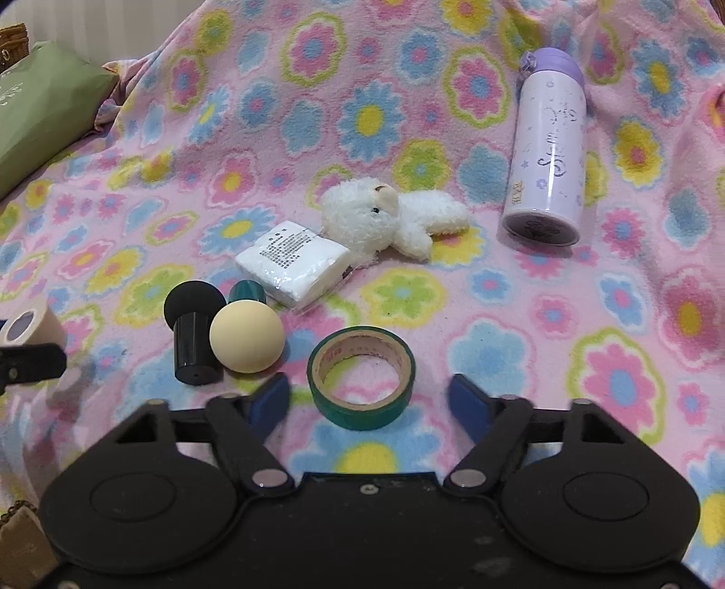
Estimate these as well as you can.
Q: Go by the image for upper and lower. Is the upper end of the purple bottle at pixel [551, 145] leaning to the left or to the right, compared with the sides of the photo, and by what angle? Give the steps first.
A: Ends: upper [553, 48]; lower [538, 242]
Result: To the right by 4°
